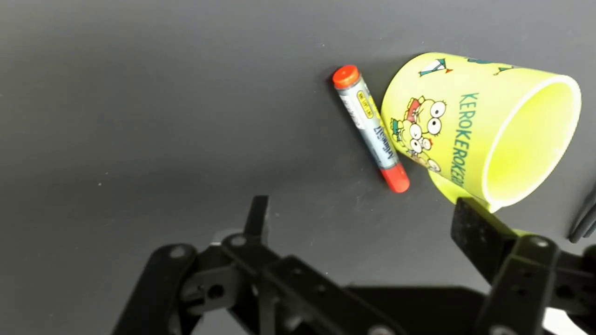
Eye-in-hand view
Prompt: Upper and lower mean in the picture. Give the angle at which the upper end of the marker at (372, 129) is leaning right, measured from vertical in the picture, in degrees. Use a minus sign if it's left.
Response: -26

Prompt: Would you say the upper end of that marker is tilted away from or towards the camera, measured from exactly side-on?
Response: Towards.

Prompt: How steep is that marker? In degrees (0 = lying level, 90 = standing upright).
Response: 1°.

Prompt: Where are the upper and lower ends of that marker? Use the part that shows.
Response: (341, 67) and (403, 191)

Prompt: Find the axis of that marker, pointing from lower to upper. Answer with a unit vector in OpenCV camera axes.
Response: (-0.48, -0.62, -0.62)

